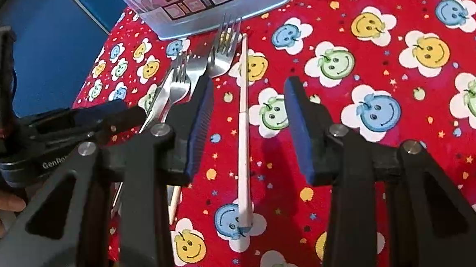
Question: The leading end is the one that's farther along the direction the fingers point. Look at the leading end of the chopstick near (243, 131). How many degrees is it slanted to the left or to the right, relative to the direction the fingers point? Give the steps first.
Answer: Ends: upper (243, 33); lower (244, 227)
Axis, lower to upper (right, down, forward): x=0.01, y=-0.92, z=0.39
Fingers: x=0.03, y=-0.65, z=0.76
Result: Left by 1 degree

